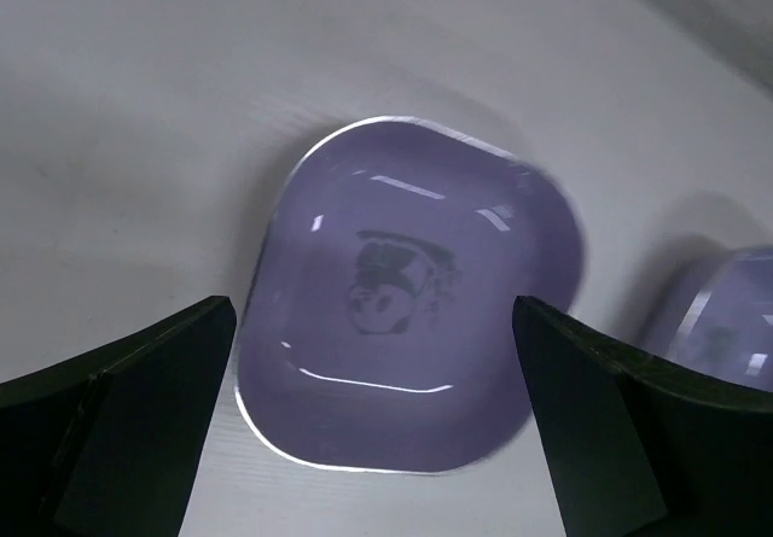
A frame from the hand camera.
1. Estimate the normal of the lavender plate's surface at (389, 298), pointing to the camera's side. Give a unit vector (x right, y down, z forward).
(0.31, 0.22, -0.92)
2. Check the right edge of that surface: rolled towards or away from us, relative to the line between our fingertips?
away
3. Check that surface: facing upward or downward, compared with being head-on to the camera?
down
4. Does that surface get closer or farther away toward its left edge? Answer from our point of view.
closer
